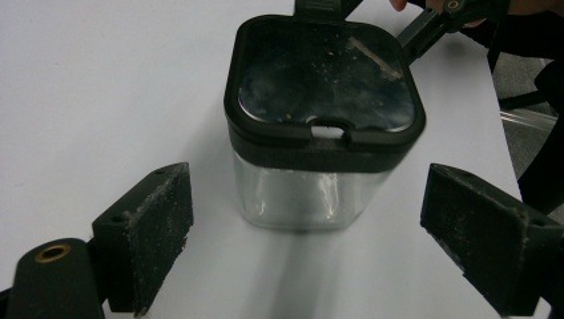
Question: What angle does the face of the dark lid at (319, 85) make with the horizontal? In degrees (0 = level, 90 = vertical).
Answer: 2°

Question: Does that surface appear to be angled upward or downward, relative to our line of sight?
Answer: upward

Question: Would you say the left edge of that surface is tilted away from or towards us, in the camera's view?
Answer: towards us

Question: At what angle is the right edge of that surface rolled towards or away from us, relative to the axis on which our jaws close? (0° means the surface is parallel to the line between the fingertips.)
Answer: 4° away from us

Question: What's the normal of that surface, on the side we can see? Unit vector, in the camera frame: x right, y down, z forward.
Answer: x=0.08, y=-0.53, z=-0.85

